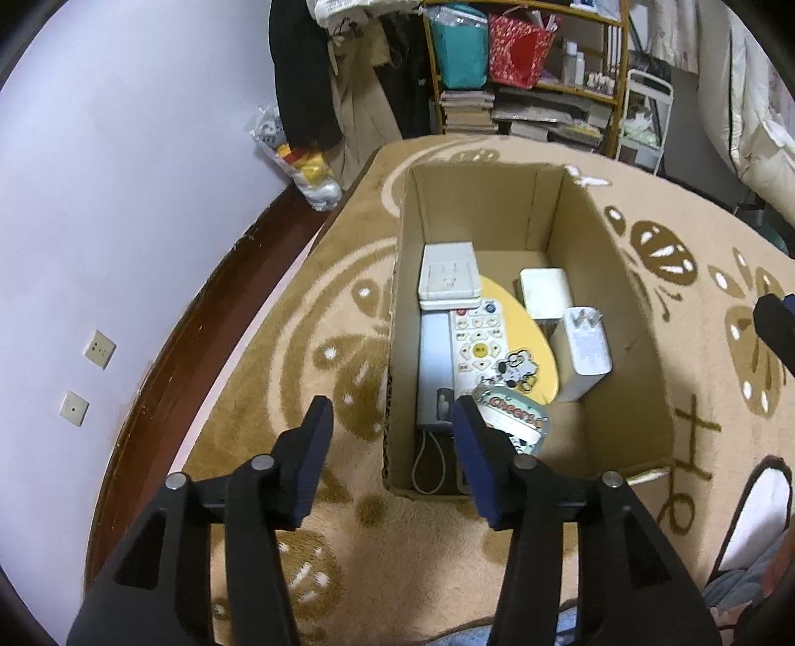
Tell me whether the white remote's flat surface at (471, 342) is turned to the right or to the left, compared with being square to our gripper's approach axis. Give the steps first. Normal (right, down, forward): [-0.24, -0.42, -0.87]
Fingers: [-0.02, -0.26, 0.97]
Result: Left.
